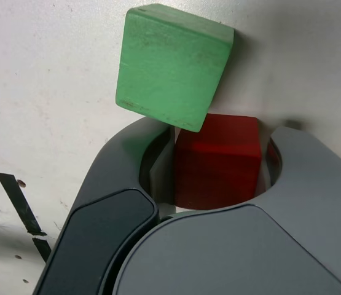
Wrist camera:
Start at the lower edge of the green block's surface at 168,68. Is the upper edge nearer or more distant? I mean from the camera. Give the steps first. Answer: Normal (right, down, forward): (-0.21, 0.51, -0.83)
Result: Nearer.
